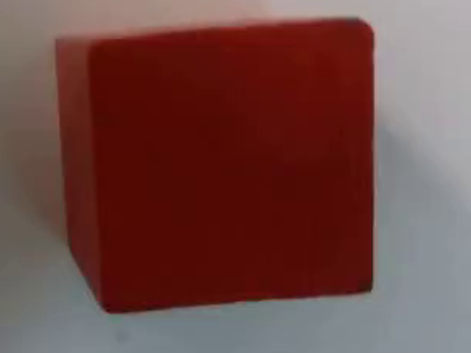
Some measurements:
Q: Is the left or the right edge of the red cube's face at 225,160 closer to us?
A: the left edge
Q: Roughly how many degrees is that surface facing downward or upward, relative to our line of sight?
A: downward by 7 degrees
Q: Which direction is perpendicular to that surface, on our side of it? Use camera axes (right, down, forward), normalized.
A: (0.26, 0.14, -0.96)
